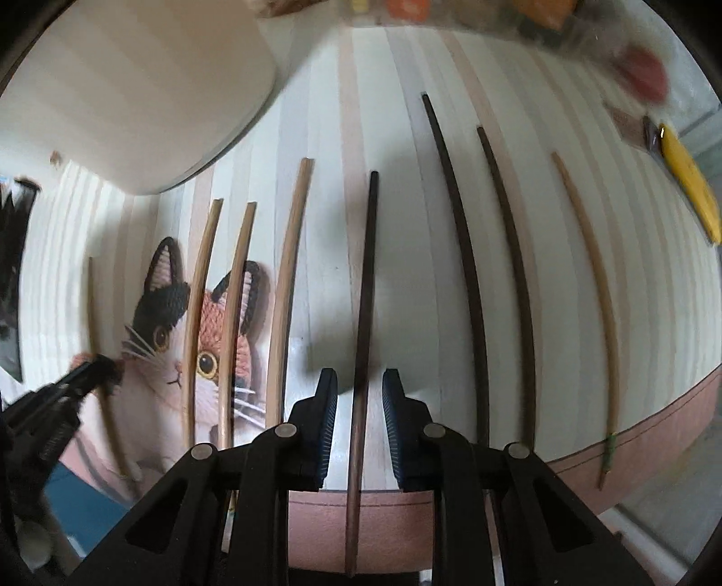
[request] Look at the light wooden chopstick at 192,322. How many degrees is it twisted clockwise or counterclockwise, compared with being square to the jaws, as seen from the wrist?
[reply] clockwise by 9°
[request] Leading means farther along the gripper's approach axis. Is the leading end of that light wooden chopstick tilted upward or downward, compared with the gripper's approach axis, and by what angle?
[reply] upward by 73°
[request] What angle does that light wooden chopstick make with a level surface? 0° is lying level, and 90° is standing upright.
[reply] 0°
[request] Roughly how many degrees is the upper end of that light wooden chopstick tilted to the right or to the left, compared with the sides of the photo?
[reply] to the right by 7°
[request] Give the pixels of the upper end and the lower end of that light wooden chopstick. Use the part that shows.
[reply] 218,198 and 189,449
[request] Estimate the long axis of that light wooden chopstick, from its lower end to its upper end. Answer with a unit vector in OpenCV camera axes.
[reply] [0.15, -0.98, 0.10]
